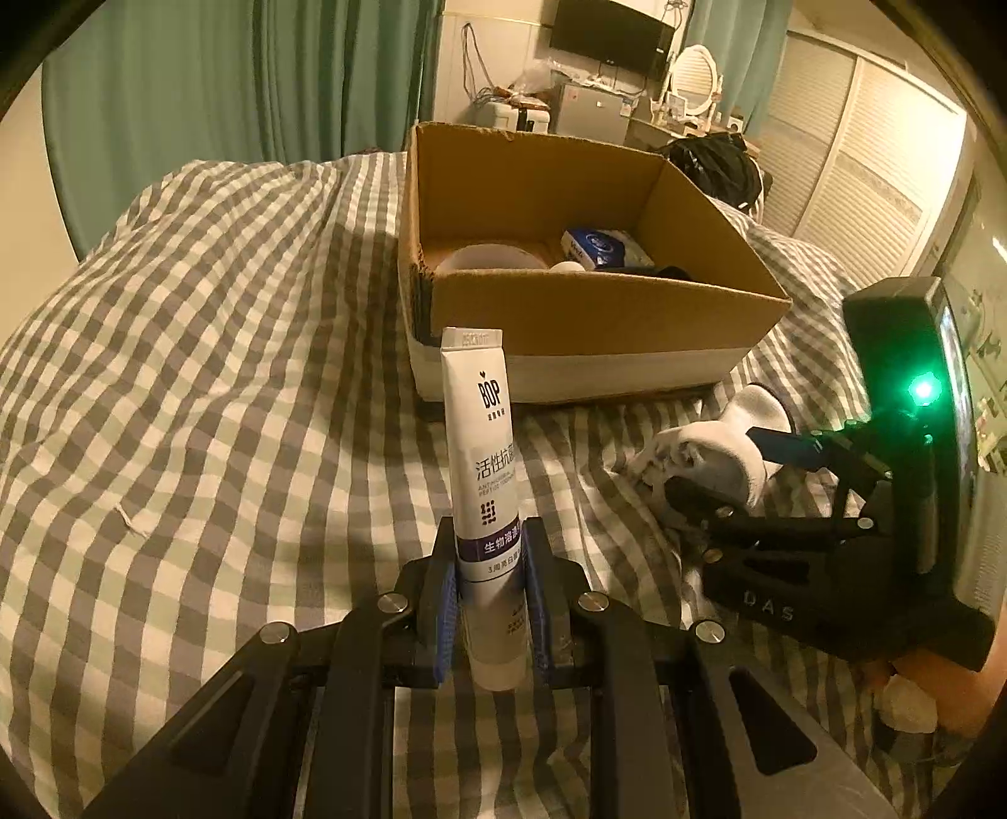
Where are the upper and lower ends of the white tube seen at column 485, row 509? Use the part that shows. column 470, row 325 and column 502, row 690
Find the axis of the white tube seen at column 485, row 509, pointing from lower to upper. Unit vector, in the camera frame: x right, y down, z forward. (-0.07, -0.99, -0.13)
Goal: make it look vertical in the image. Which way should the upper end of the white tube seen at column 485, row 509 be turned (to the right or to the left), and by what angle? turn it to the right by 5°
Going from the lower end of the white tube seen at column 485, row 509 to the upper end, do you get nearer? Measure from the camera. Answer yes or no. yes
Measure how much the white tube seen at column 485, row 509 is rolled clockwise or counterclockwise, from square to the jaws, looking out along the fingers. counterclockwise by 5°
